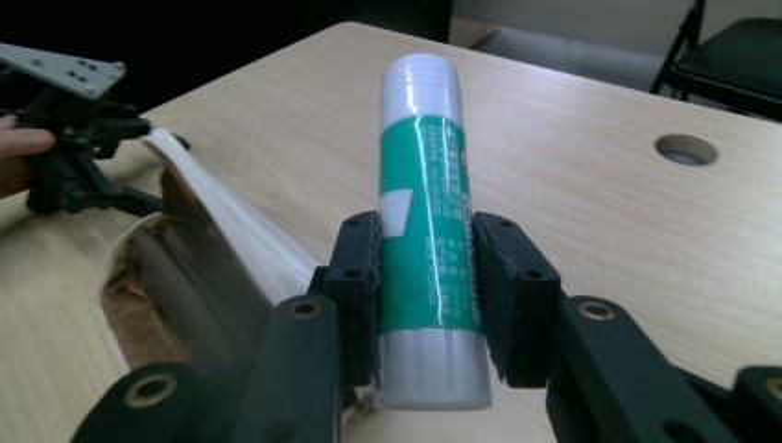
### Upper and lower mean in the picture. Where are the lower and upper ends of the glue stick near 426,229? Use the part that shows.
429,409 and 423,53

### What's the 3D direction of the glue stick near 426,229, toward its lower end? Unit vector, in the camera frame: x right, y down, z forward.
[-0.02, 0.91, -0.42]

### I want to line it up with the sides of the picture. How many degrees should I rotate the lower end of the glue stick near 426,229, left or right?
Turn it left by 1°.

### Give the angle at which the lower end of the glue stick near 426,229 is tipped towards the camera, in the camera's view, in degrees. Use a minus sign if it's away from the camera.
29

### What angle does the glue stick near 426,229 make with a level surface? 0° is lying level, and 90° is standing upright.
19°.

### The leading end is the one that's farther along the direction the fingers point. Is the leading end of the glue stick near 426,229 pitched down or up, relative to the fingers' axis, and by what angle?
Up by 47°.

